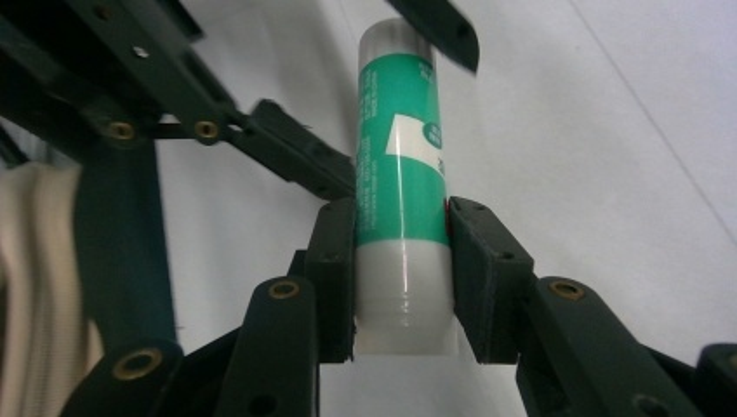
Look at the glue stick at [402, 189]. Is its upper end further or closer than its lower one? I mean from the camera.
further
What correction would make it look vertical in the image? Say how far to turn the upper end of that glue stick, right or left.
turn it right by 2 degrees
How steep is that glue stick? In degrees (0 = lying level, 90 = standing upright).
2 degrees
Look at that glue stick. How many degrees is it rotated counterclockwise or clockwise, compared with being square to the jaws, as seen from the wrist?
0 degrees
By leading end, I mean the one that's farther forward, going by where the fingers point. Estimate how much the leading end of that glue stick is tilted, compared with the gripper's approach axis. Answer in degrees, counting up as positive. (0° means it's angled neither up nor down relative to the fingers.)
53
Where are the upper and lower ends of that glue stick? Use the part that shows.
[397, 19] and [407, 353]
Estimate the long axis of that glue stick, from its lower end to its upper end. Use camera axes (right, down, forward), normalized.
x=0.00, y=-0.94, z=0.33
